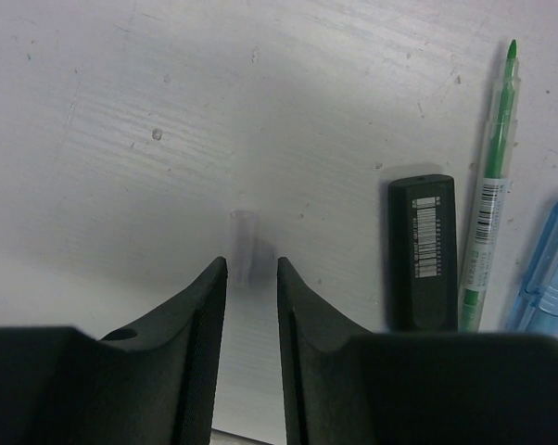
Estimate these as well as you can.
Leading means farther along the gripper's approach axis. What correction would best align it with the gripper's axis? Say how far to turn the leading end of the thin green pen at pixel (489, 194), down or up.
turn it 61° down

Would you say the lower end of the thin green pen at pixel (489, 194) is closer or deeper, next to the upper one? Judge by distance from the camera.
deeper

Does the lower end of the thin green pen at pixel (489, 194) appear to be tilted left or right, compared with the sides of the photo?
left

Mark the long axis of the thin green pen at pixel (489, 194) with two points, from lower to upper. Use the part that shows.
(465, 331) and (517, 39)

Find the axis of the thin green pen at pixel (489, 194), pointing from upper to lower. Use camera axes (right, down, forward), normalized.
x=0.02, y=0.95, z=0.32

